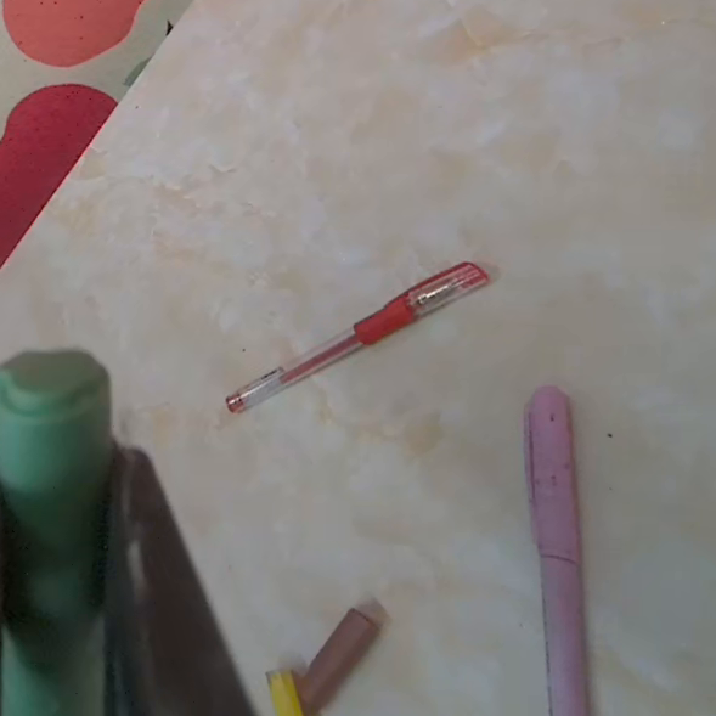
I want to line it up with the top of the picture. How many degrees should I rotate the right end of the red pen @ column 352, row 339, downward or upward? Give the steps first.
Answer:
Ends: right column 483, row 266; left column 228, row 409
Result: turn it 29 degrees down
